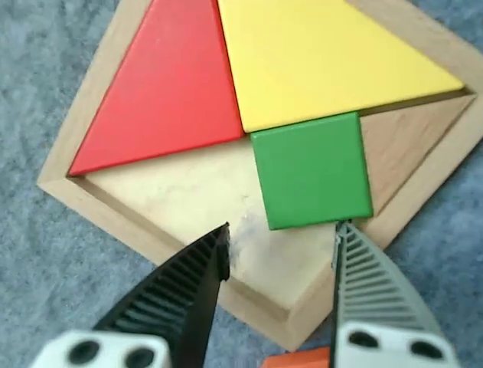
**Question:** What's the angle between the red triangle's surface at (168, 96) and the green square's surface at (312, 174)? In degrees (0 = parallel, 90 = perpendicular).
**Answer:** 1 degree

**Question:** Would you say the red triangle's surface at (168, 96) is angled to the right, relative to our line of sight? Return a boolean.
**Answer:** false

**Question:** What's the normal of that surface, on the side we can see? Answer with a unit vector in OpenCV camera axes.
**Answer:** x=-0.17, y=0.20, z=-0.96

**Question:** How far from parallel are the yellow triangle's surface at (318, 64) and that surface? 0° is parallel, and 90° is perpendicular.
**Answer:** 1 degree

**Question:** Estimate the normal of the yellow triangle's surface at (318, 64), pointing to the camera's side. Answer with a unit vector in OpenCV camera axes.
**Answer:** x=-0.16, y=0.19, z=-0.97

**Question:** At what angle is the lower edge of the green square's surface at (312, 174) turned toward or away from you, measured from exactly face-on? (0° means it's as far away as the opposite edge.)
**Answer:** 11 degrees away from me

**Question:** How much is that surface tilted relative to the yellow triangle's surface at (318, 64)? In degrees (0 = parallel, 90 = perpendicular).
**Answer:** 2 degrees

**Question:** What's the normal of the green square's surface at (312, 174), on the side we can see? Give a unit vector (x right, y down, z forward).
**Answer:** x=-0.16, y=0.22, z=-0.96

